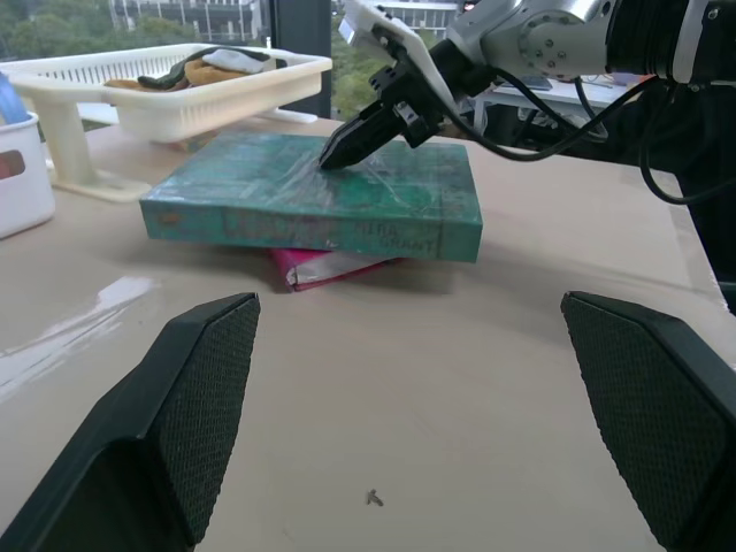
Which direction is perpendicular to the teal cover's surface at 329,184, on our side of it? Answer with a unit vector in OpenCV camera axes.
[0.02, -0.83, -0.56]
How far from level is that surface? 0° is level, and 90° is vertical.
3 deg.
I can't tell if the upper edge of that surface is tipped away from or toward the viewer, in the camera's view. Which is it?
Away.
